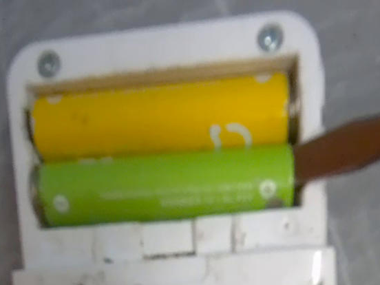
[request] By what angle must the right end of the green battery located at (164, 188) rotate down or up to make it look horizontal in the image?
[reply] turn it 5 deg down
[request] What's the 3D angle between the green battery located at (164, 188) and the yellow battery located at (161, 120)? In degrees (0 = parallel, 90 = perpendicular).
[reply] 1 deg
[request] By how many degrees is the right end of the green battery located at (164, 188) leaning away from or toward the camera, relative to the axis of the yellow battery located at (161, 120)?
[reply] 1 deg toward
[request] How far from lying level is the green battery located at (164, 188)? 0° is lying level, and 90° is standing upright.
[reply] 6 deg
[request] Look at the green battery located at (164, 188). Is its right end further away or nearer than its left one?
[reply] nearer
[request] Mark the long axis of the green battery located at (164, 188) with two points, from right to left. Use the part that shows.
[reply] (292, 176) and (33, 199)
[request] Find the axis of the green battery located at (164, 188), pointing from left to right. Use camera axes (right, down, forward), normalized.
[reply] [0.99, -0.09, -0.10]
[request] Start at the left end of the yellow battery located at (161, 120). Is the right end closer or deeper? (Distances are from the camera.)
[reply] closer
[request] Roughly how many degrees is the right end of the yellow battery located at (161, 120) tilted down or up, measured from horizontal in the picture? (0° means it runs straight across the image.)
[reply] 6 deg up
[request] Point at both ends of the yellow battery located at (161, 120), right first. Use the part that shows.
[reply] (289, 107) and (31, 133)
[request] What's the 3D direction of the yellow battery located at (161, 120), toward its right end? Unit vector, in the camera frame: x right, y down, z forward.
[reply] [0.99, -0.08, -0.08]
